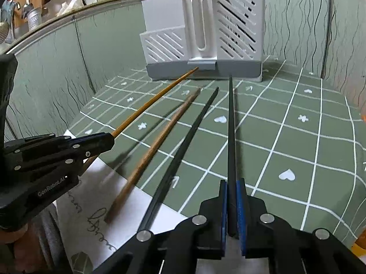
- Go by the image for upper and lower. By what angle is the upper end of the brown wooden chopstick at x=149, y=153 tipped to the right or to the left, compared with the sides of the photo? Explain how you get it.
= Ends: upper x=200, y=88; lower x=107, y=223
Result: To the right by 34°
